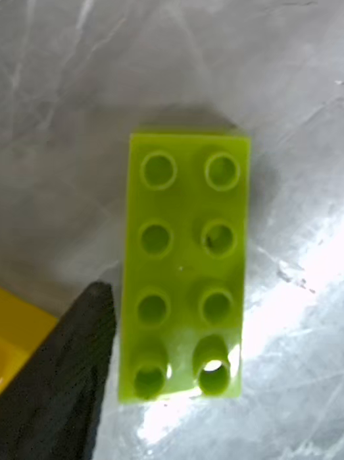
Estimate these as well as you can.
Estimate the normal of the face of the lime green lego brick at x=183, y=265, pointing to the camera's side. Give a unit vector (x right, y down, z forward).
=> x=0.02, y=0.30, z=-0.95
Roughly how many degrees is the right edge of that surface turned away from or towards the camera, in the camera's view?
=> away by 3°
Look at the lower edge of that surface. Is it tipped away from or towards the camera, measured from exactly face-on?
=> away
